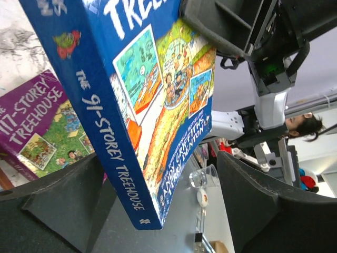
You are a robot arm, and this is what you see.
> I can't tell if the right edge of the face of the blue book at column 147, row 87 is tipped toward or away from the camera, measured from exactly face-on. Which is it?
Away from the camera.
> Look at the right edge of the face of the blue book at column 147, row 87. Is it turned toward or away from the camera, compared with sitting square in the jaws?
Away from the camera.
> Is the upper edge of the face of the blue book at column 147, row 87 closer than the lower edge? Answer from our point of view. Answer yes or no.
Yes.
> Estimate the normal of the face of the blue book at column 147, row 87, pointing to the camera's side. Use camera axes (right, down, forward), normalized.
[0.91, 0.16, -0.39]
